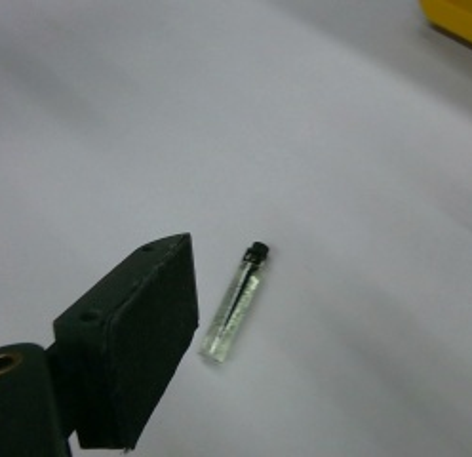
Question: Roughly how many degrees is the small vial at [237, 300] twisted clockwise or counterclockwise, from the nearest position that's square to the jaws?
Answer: 27 deg clockwise

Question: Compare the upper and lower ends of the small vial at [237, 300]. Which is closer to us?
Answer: The lower end

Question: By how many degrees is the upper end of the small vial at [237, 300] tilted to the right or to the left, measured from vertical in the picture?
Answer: 25 deg to the right

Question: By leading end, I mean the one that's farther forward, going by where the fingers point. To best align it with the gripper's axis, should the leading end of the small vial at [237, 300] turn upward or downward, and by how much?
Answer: Turn it 45 deg downward

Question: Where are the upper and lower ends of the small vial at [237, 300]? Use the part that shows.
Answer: [263, 244] and [209, 360]

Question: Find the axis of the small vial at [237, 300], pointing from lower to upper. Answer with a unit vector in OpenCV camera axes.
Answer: [0.42, -0.84, 0.36]

